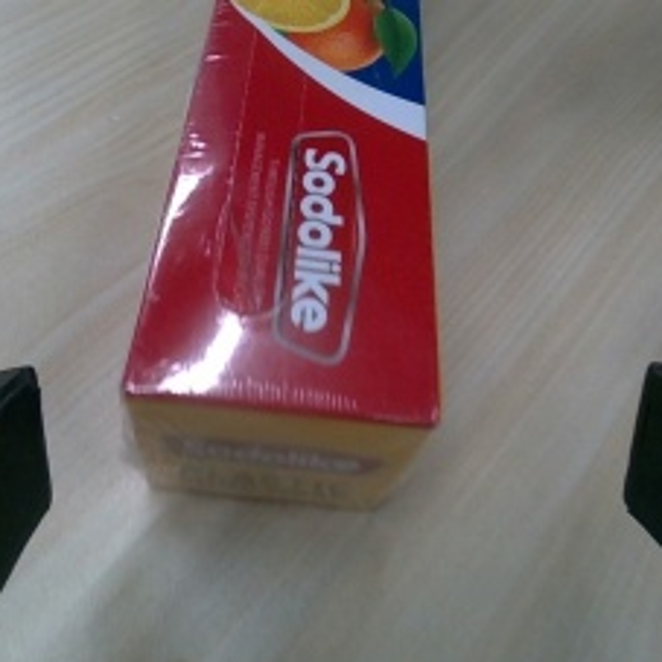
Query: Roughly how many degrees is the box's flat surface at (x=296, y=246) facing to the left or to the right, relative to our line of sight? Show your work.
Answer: Normal (right, down, forward): (0.17, -0.49, -0.86)
Result: 8° right
